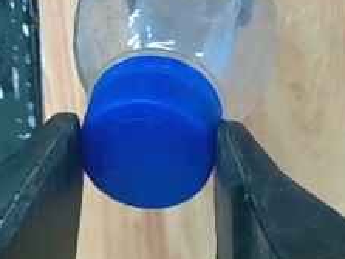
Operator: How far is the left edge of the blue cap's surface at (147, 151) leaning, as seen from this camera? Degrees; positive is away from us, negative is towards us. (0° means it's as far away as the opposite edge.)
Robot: 3
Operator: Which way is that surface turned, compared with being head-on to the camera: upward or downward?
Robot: down
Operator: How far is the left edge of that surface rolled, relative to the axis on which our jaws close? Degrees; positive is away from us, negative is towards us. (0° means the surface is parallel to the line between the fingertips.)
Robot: 0
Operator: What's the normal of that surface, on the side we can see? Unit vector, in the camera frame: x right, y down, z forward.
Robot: x=-0.01, y=0.53, z=-0.85
